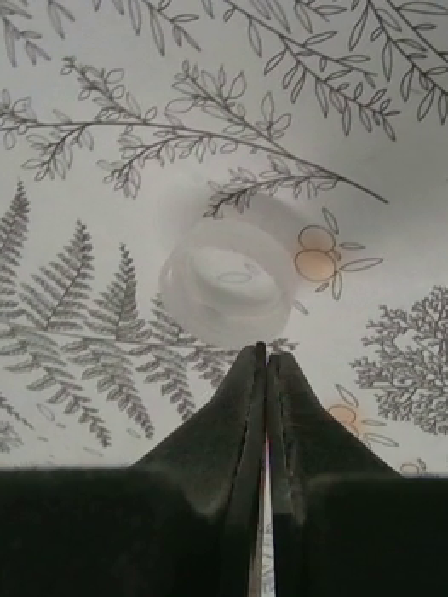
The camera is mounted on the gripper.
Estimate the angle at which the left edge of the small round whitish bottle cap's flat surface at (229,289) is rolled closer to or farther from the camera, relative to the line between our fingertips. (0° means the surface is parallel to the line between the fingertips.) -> 14 deg farther.
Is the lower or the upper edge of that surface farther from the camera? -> Lower.
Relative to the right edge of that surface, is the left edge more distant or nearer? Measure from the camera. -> More distant.
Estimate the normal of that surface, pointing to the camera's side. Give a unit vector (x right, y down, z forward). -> [-0.30, 0.59, -0.75]
